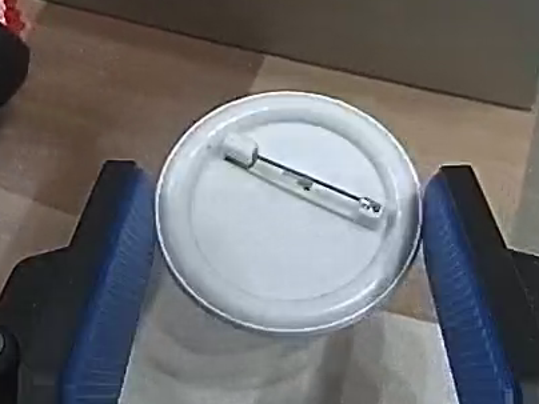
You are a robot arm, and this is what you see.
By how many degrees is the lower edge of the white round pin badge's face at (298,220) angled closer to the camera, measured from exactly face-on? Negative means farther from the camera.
19

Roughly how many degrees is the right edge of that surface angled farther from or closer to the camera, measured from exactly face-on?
Closer to the camera by 2°

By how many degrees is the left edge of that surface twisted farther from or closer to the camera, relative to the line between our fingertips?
Farther from the camera by 3°

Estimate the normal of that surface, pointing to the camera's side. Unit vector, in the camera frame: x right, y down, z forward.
(-0.07, -0.35, -0.93)

